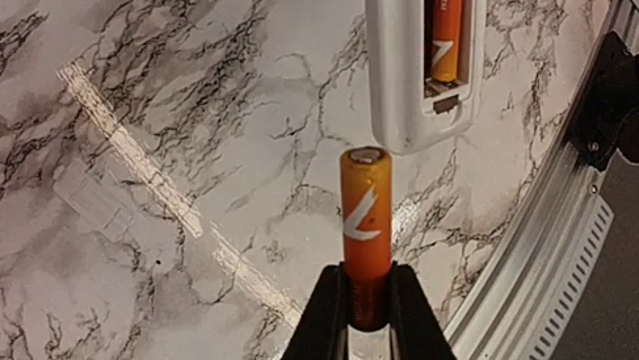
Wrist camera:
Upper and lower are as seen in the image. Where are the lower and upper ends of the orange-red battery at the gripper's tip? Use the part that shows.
(x=369, y=330) and (x=365, y=147)
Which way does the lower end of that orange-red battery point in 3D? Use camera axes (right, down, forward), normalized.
[0.05, 0.89, 0.44]
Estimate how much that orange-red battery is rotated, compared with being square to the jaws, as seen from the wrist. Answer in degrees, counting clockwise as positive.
0
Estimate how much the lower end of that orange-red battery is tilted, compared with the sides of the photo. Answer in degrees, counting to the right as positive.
1
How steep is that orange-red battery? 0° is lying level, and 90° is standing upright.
30 degrees
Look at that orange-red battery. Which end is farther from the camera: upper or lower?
the lower end
